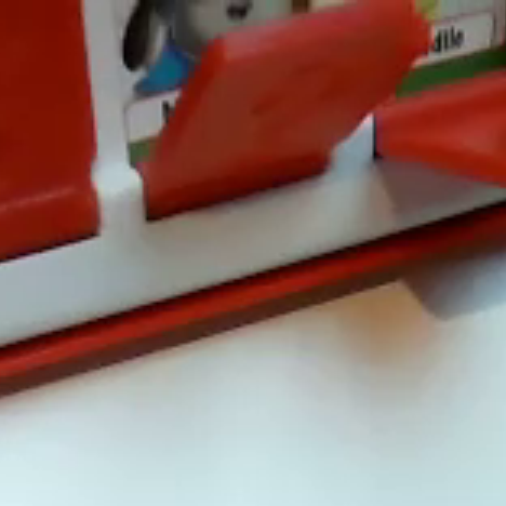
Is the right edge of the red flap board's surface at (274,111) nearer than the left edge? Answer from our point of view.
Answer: no
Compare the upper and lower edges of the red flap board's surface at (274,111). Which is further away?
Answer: lower
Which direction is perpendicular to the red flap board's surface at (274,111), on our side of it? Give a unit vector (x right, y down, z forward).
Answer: x=0.28, y=0.90, z=-0.34
